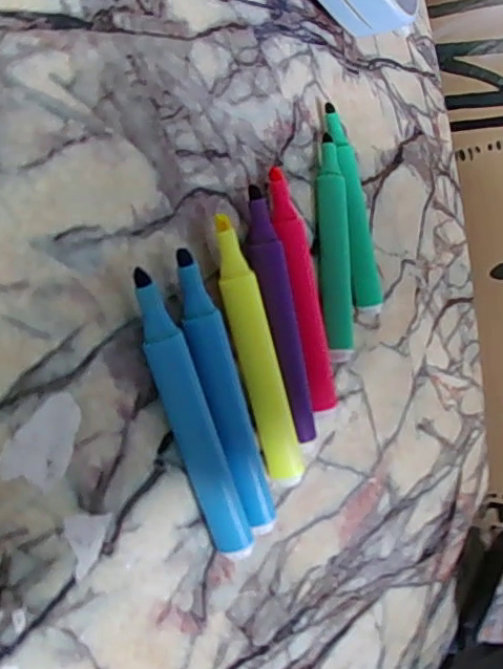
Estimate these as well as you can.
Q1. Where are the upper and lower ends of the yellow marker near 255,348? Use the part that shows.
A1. 221,213 and 289,483

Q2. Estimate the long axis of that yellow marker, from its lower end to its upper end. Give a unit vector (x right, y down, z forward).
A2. [-0.24, -0.94, -0.24]

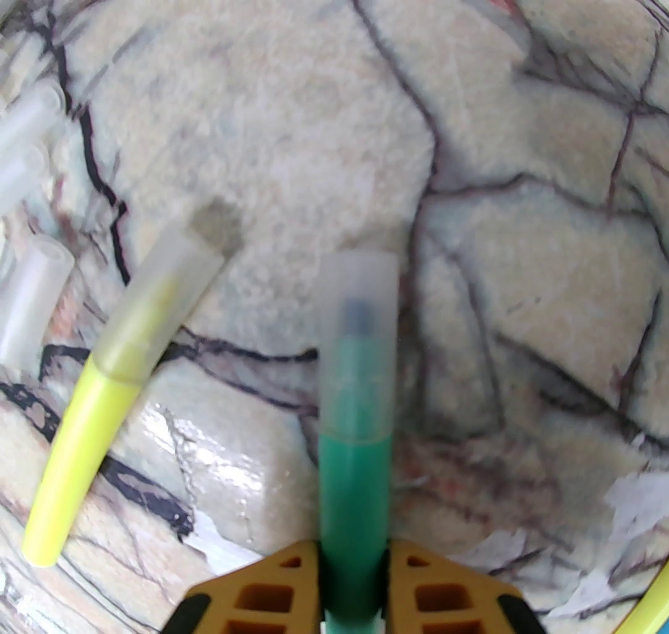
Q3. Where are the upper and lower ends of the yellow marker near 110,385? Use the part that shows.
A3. 222,209 and 36,567

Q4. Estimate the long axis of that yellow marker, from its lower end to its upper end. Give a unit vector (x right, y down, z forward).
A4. [0.61, -0.79, -0.07]

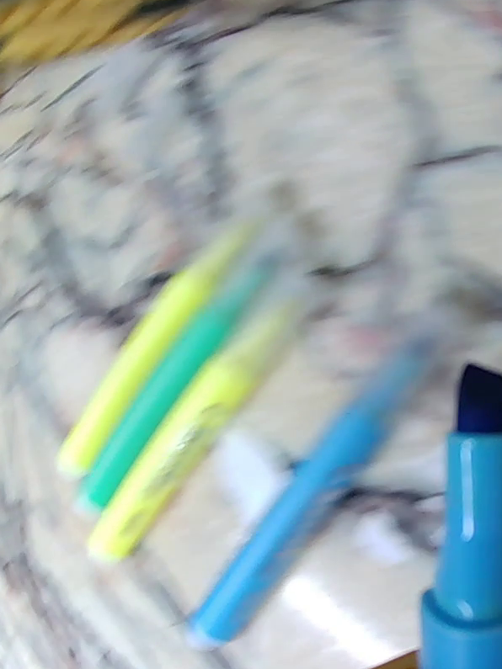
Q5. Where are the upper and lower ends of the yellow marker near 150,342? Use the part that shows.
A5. 252,218 and 64,474

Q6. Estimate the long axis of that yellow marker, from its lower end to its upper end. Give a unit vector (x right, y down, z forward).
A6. [0.64, -0.72, -0.27]

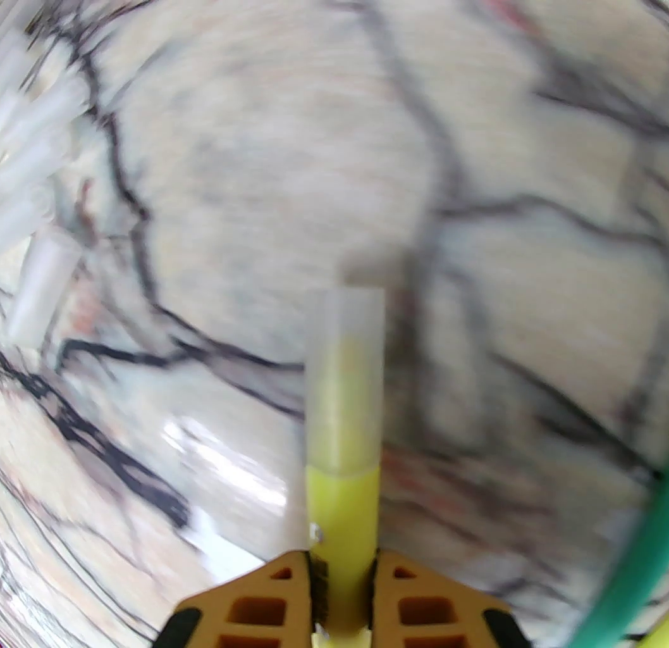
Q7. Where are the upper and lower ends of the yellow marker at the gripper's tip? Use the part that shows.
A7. 346,288 and 344,647

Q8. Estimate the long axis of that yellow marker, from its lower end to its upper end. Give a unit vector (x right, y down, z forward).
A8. [0.00, -1.00, 0.03]

